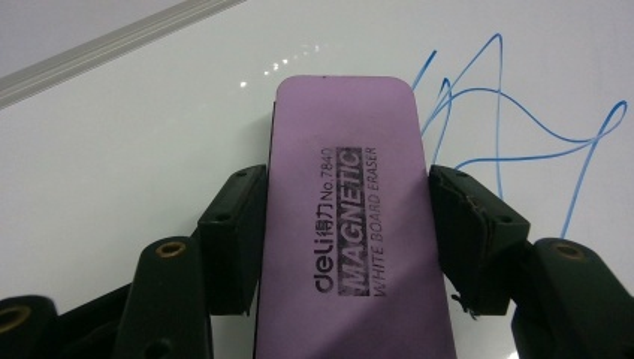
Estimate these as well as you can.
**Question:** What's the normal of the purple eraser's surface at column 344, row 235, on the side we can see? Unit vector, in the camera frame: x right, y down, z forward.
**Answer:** x=0.01, y=-0.43, z=-0.90

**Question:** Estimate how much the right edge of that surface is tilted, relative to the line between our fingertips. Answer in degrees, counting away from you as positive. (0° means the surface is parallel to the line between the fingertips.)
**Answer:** 0

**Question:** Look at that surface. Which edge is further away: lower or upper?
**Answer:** the upper edge

